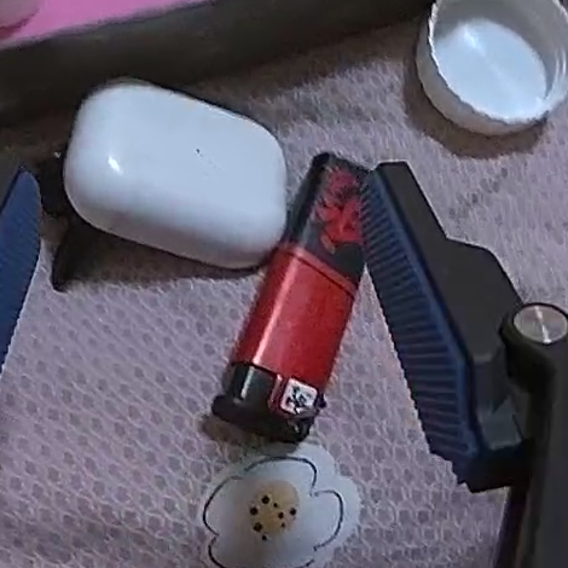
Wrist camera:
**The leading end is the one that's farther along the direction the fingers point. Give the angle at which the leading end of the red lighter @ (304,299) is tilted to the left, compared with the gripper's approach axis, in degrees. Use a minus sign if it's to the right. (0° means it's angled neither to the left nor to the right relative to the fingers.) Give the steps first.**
Ends: upper (345,158); lower (258,438)
Axis, lower to upper (right, down, forward): (0.27, -0.85, 0.46)
Fingers: (-0.10, -0.62, 0.78)
Result: -21

